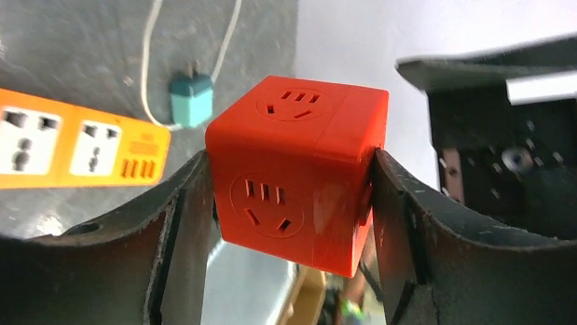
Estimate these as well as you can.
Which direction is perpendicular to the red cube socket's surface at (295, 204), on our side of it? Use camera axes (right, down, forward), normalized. [-0.33, 0.54, -0.78]
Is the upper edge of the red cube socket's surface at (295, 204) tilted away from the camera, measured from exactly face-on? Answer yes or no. No.
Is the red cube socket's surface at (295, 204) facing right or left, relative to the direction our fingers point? Left.
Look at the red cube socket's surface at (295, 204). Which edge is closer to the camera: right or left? Right.
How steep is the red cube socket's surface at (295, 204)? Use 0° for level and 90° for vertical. 90°.
